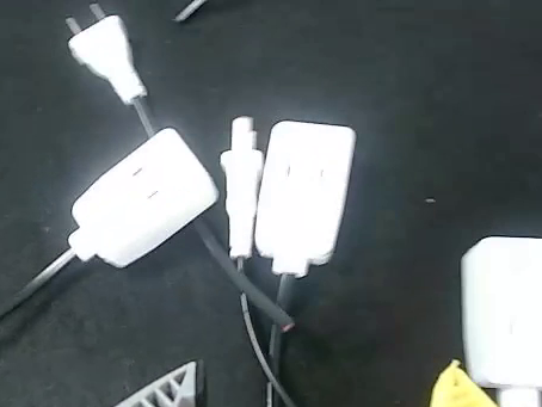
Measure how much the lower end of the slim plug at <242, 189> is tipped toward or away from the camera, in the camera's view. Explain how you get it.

Ends: lower <241, 258>; upper <243, 117>
Axis, upper to lower (right, down, forward): [-0.02, 1.00, -0.06]
Result: Toward by 5 degrees

